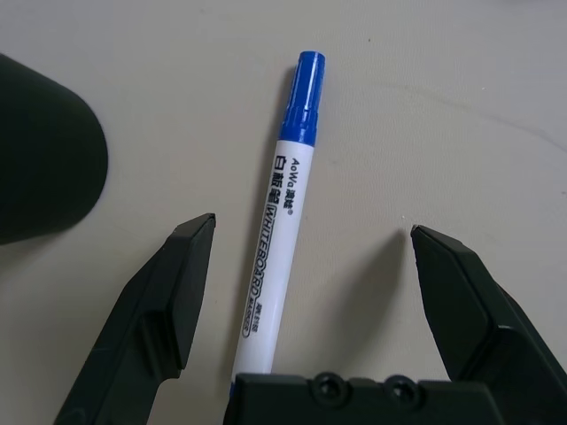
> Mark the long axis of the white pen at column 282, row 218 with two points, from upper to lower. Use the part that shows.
column 313, row 51 and column 250, row 387
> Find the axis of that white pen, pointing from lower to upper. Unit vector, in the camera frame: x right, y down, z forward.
x=0.18, y=-0.98, z=-0.05
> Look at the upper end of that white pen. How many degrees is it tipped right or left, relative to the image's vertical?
11 degrees right
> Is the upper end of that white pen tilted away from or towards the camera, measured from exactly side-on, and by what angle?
4 degrees towards
